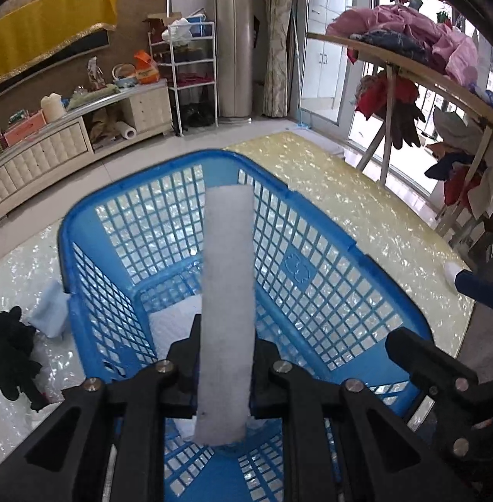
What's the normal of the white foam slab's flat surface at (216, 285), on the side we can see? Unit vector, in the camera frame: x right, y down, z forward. x=0.06, y=-0.25, z=-0.97
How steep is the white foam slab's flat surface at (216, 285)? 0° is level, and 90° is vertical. 24°
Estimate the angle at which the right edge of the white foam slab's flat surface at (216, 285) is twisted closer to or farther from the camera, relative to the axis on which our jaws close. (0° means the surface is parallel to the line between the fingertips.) closer to the camera by 3°
